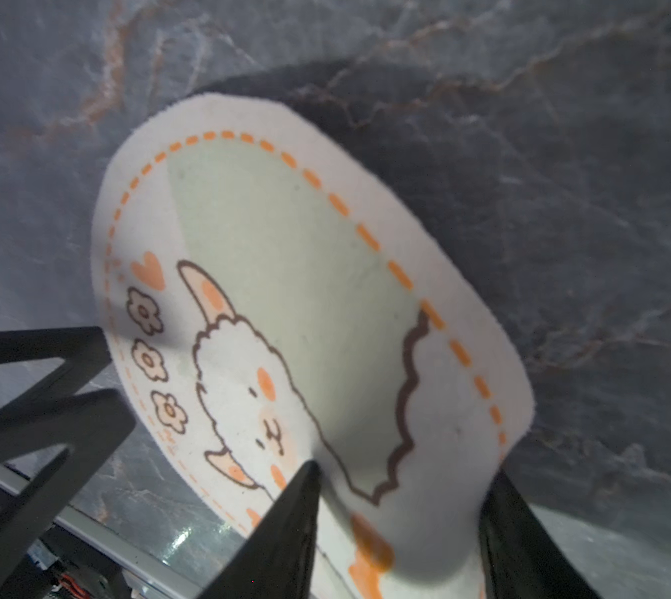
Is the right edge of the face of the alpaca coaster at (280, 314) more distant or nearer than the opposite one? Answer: nearer
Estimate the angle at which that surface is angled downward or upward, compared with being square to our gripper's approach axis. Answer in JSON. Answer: {"direction": "up", "degrees": 7}
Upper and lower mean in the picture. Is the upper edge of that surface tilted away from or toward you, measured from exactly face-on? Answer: toward
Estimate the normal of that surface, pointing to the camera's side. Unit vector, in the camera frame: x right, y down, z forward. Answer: x=-0.56, y=0.31, z=-0.77
